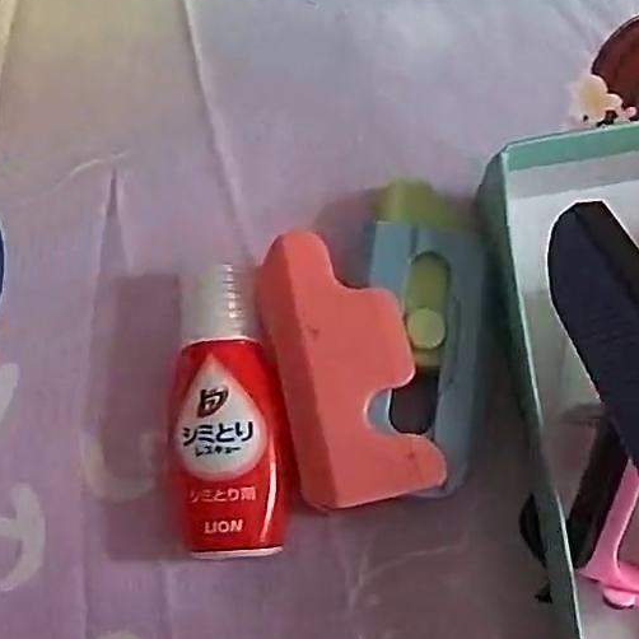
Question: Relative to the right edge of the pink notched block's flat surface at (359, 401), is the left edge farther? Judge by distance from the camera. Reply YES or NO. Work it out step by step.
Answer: Normal (right, down, forward): x=0.24, y=-0.29, z=-0.93
Result: NO

